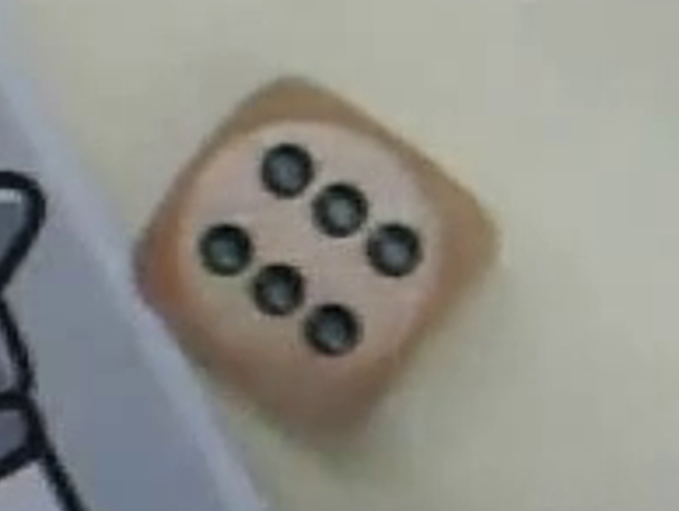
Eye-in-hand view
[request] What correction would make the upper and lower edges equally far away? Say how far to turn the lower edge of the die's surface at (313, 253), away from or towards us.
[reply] Turn it 5° away from us
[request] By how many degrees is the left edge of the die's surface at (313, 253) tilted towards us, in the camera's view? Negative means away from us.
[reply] -2
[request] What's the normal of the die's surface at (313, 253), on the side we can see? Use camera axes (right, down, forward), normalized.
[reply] x=-0.03, y=-0.08, z=-1.00
